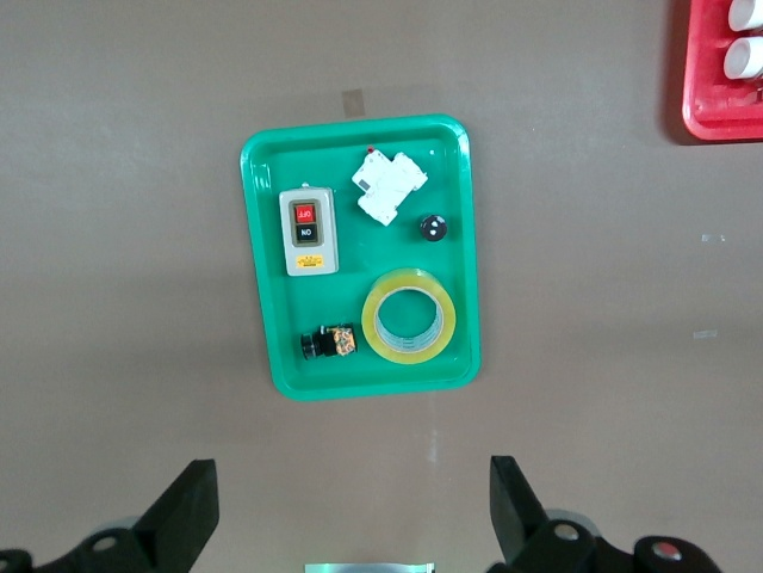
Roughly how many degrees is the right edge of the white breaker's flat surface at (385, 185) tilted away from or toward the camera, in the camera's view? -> Toward by 1 deg
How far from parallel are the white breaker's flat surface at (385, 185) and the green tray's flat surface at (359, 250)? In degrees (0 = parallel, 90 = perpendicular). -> 2 deg
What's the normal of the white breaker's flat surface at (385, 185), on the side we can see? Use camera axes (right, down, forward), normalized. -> [-0.02, 0.19, -0.98]
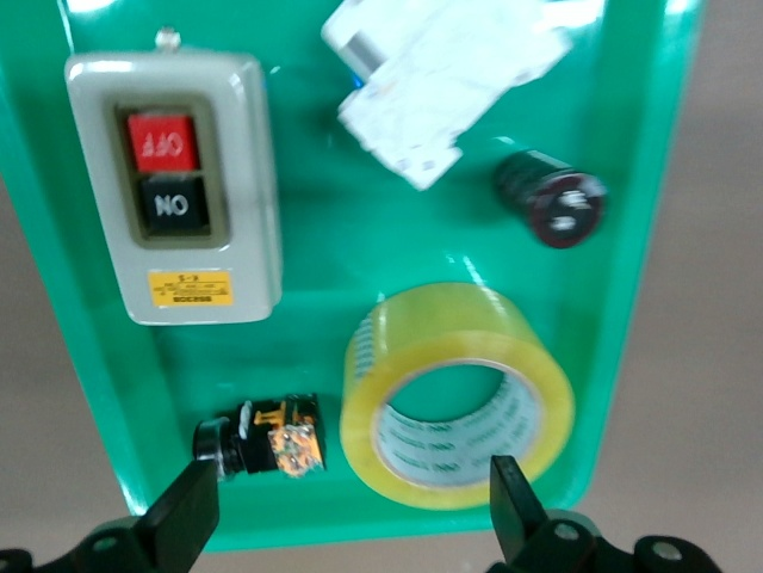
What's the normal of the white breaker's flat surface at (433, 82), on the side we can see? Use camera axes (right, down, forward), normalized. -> [0.04, 0.41, -0.91]
